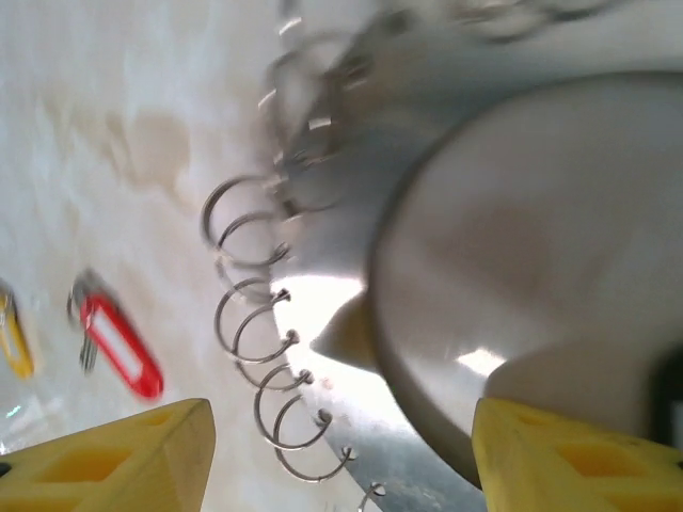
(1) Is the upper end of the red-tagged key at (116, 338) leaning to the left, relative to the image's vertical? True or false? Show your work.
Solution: Ends: upper (74, 278); lower (157, 397)
Result: True
